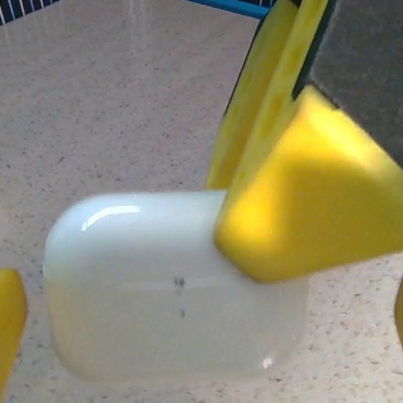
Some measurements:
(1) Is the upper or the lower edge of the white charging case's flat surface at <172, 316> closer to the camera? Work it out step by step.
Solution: Normal (right, down, forward): (0.07, 0.32, -0.94)
Result: upper
